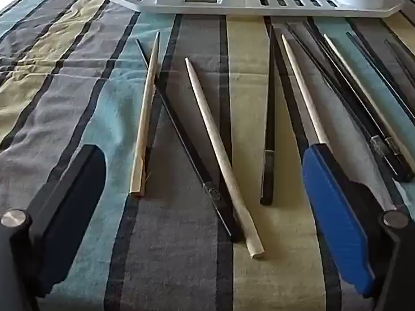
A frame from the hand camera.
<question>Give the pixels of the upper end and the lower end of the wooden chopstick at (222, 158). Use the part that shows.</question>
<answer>(186, 57) and (259, 257)</answer>
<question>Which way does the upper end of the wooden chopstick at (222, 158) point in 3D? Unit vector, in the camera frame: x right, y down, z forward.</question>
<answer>[-0.22, -0.70, 0.68]</answer>
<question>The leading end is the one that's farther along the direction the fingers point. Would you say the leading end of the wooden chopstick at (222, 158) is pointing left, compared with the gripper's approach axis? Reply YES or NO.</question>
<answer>YES</answer>
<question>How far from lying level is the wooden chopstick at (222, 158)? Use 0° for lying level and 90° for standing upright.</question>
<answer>1 degree</answer>
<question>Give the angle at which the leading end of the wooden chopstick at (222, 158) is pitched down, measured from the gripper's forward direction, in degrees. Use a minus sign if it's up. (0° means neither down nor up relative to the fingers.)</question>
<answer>-14</answer>
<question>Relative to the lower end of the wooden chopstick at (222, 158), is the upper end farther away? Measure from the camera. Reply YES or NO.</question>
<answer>YES</answer>
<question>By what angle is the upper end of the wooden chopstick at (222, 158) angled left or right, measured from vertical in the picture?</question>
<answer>20 degrees left</answer>
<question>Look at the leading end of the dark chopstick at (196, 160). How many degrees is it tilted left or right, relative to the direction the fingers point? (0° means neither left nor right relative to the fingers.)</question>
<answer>21 degrees left</answer>
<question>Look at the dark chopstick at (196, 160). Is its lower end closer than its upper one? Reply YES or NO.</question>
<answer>YES</answer>
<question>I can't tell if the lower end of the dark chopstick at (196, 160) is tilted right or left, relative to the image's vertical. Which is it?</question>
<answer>right</answer>
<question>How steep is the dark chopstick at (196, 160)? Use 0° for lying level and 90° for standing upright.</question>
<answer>2 degrees</answer>
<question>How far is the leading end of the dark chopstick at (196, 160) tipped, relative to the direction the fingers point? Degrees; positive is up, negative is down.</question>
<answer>12</answer>
